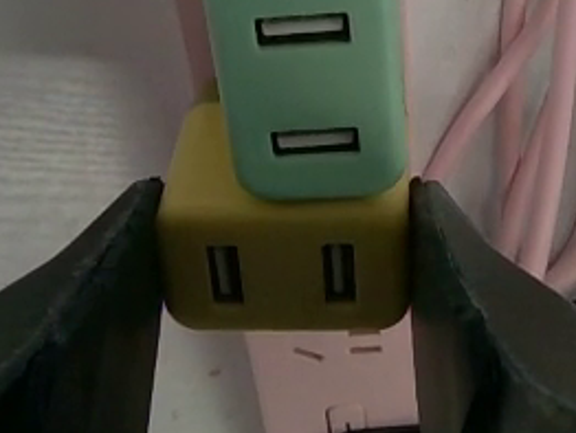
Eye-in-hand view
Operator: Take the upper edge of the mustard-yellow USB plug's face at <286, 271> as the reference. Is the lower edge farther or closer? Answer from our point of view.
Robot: Farther.
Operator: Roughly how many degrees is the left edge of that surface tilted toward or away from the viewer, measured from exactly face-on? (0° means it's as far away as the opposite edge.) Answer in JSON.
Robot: {"direction": "away", "degrees": 5}
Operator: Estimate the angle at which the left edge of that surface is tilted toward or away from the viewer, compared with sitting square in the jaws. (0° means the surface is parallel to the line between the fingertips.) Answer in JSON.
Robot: {"direction": "away", "degrees": 2}
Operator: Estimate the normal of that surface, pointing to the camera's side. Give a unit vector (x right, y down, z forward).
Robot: (-0.07, 0.59, -0.81)
